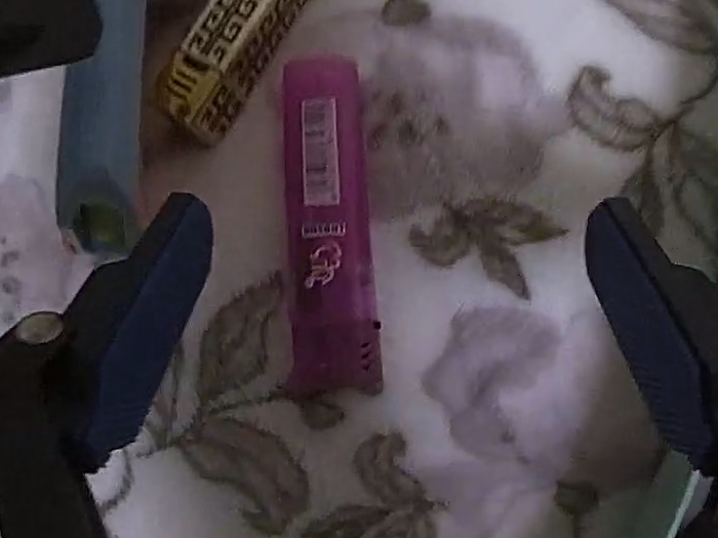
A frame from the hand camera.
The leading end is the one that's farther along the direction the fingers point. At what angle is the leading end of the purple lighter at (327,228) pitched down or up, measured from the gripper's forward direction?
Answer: up by 47 deg
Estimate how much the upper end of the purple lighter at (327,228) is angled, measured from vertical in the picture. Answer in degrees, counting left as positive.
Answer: 4
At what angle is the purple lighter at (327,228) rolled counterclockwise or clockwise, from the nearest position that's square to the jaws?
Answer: counterclockwise by 8 deg
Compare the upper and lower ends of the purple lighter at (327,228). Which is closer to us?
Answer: lower
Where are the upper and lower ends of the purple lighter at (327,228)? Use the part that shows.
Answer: (317,56) and (341,398)
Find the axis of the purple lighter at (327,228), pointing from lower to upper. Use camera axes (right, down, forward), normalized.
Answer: (-0.08, -0.99, 0.13)
